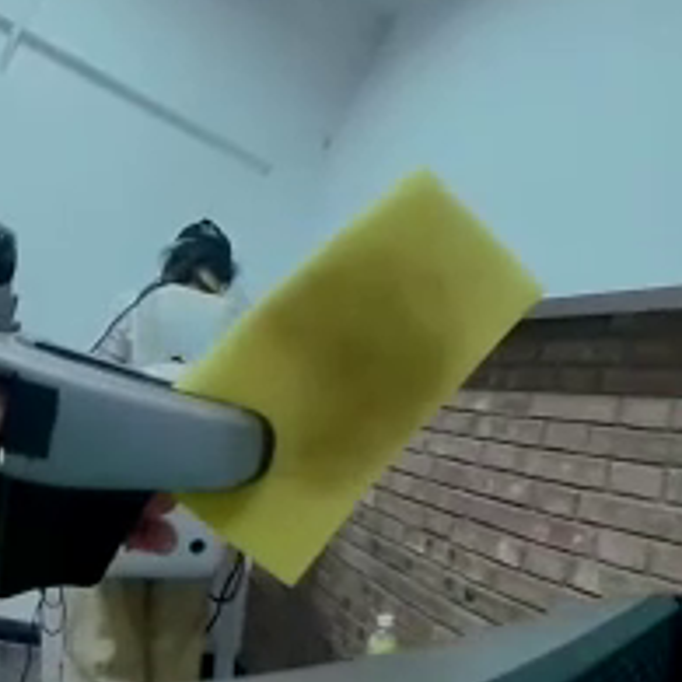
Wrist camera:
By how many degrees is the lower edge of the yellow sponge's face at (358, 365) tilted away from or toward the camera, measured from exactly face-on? 7° toward
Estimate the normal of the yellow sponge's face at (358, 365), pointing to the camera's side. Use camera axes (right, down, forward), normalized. [0.00, -0.17, -0.99]
